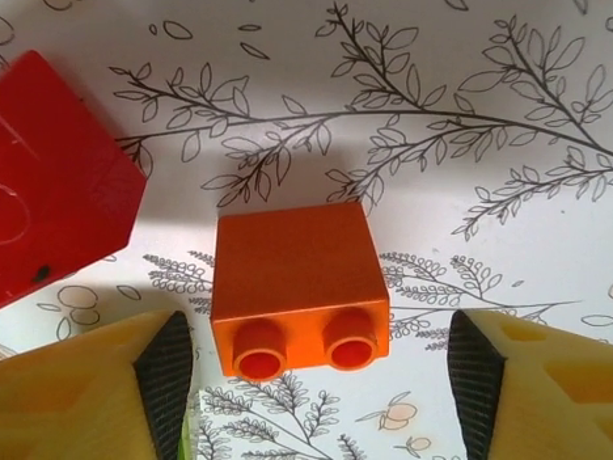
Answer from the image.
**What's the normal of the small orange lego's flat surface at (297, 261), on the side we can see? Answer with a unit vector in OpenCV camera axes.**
[-0.07, -0.75, -0.65]

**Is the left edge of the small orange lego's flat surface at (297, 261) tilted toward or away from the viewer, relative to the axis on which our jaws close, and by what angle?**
2 deg away.

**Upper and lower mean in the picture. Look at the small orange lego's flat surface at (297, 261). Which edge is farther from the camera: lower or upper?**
Upper.

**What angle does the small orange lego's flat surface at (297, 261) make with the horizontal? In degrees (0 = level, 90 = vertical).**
89 deg.

